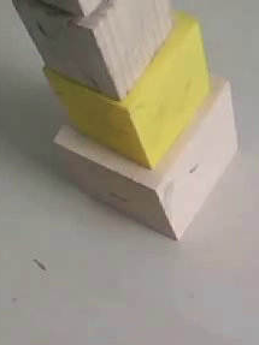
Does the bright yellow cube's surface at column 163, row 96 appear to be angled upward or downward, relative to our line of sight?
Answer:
down
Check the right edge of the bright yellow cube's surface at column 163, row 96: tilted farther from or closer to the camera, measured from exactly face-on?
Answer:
farther
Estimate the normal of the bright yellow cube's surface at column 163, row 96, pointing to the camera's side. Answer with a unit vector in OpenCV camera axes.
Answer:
(0.77, 0.42, -0.48)
